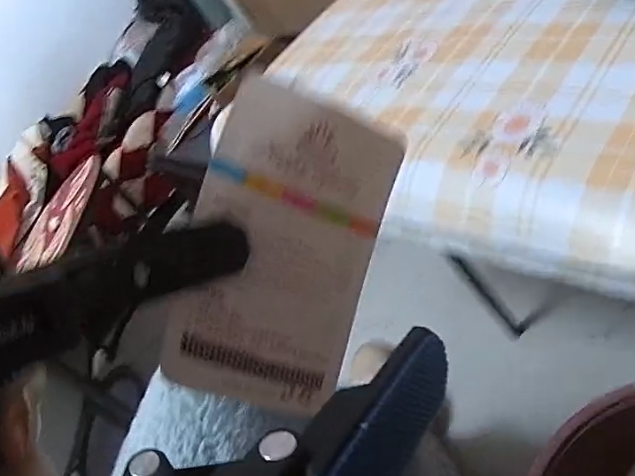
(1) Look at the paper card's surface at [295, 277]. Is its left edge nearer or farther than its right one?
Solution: Nearer
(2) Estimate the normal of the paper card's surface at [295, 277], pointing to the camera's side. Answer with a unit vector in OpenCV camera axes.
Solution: x=0.27, y=0.10, z=-0.96
